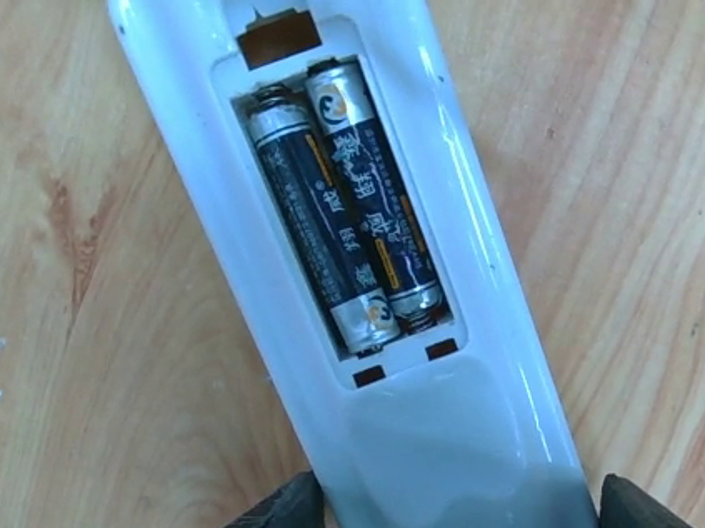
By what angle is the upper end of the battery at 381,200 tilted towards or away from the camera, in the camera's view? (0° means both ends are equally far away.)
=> 0°
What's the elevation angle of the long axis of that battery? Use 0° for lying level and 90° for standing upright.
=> 1°
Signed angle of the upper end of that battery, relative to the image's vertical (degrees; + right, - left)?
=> -21
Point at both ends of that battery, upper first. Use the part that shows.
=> 327,60 and 429,326
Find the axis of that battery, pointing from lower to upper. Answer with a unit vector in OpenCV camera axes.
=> (-0.37, -0.93, -0.06)
